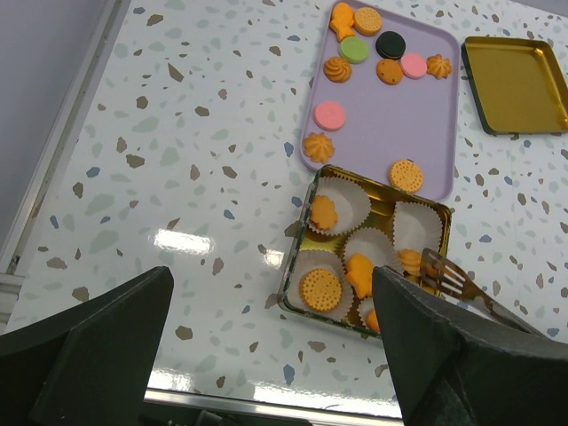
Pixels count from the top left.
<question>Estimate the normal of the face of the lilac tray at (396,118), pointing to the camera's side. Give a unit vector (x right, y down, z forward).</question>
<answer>x=0.17, y=-0.29, z=-0.94</answer>
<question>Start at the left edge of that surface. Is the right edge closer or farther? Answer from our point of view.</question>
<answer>farther</answer>
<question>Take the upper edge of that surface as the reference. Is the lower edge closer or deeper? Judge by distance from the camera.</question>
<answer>closer</answer>
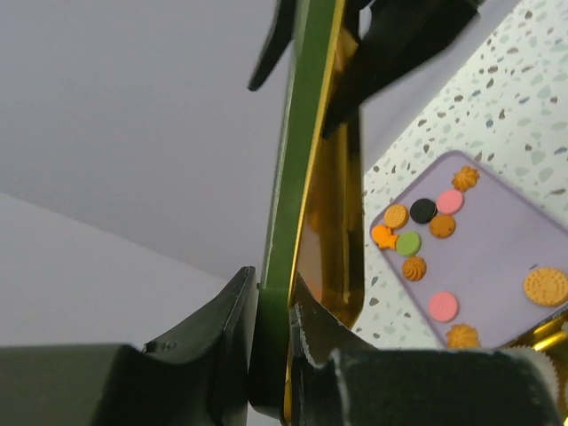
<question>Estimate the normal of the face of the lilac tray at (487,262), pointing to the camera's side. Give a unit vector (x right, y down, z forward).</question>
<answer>x=-0.74, y=-0.41, z=-0.54</answer>
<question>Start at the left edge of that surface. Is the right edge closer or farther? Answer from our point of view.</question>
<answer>closer</answer>
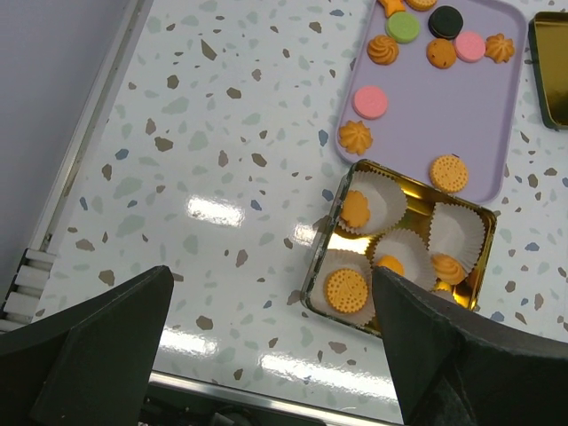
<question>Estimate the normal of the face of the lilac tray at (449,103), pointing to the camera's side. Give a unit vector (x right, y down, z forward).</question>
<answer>x=0.09, y=-0.20, z=-0.98</answer>
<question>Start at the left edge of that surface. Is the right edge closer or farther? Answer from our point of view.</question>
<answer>farther</answer>
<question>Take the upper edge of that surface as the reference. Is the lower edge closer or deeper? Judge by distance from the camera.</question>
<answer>closer</answer>
